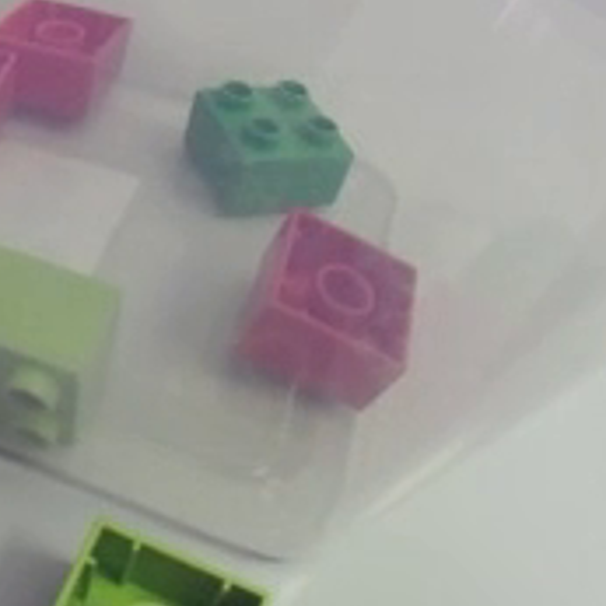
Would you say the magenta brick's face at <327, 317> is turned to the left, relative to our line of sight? yes
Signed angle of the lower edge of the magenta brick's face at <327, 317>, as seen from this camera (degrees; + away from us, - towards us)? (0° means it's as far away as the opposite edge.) 51
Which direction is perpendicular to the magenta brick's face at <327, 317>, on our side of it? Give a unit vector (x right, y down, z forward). [-0.23, 0.76, -0.62]
